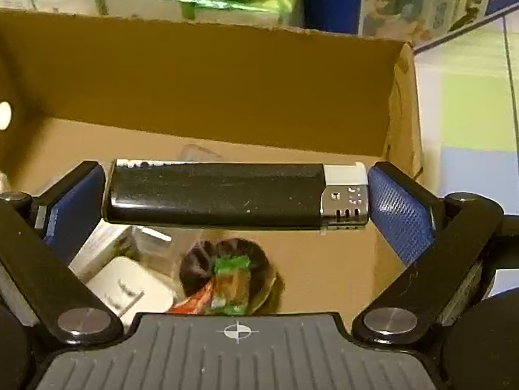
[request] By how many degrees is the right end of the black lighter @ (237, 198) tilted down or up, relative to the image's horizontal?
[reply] 0 degrees
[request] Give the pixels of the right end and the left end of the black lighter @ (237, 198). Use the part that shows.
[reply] (370, 195) and (103, 193)
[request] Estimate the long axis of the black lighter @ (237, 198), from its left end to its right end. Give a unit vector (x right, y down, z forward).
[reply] (1.00, 0.00, 0.01)
